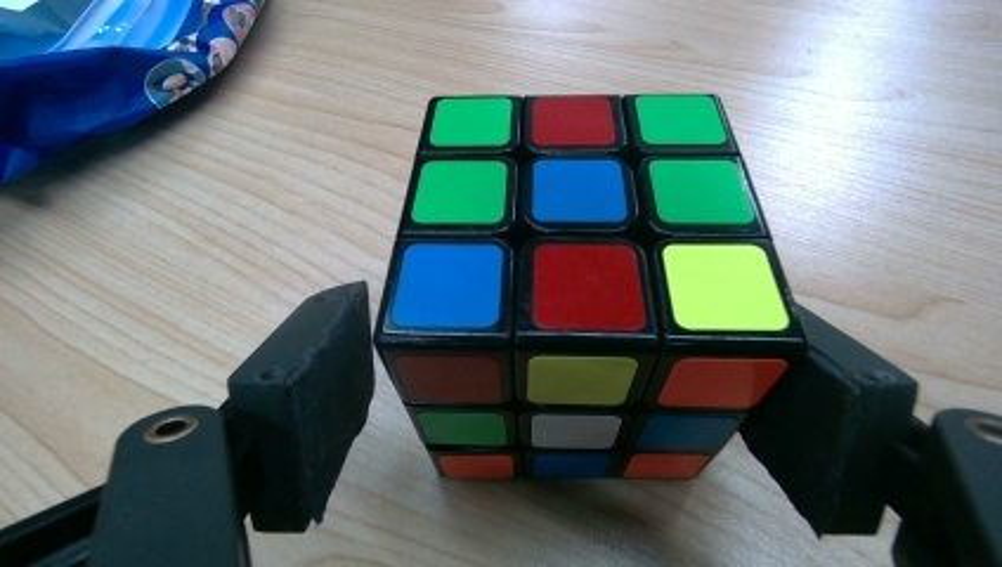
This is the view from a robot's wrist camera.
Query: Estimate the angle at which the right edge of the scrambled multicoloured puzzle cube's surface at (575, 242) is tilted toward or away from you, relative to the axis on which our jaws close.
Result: 1° toward
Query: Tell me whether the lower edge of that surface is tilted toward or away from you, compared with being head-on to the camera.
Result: Toward
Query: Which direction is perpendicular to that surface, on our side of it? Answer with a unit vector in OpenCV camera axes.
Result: [-0.01, -0.57, -0.82]
